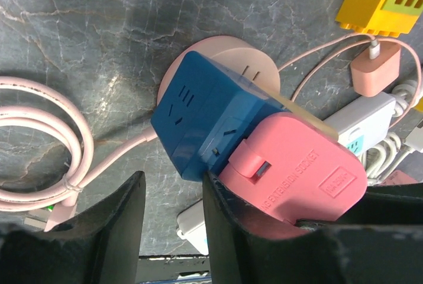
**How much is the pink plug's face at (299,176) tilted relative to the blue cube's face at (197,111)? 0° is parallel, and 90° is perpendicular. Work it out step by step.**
Normal (right, down, forward): x=0.05, y=0.31, z=-0.95
Other normal: x=-0.64, y=-0.23, z=-0.73
Result: 54°

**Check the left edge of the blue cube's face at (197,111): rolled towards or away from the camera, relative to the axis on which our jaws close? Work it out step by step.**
Normal (right, down, forward): x=-0.64, y=-0.23, z=-0.73
Line between the fingertips: x=0.99, y=-0.01, z=0.14
Result: away

